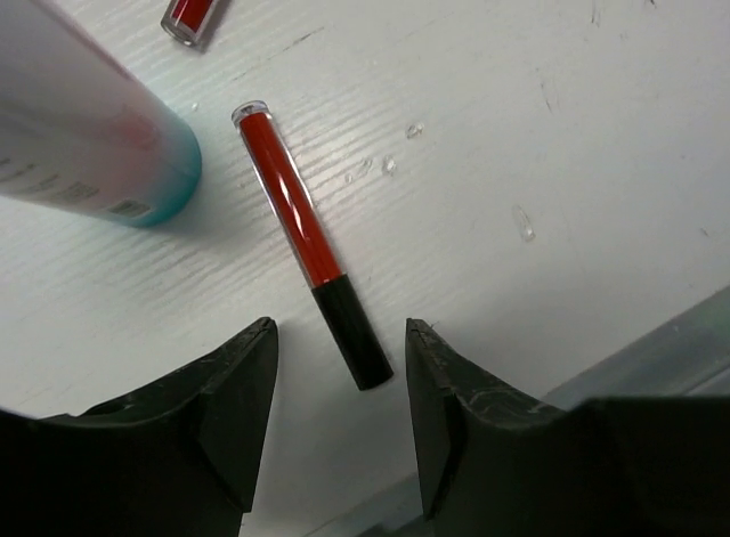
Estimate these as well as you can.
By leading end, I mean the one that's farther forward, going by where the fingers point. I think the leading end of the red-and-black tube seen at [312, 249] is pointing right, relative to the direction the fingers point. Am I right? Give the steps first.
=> Ends: upper [245, 104]; lower [376, 386]
Axis, lower to upper (right, down, forward): (-0.42, -0.91, 0.02)
Fingers: (0.00, -0.76, 0.65)
Result: no
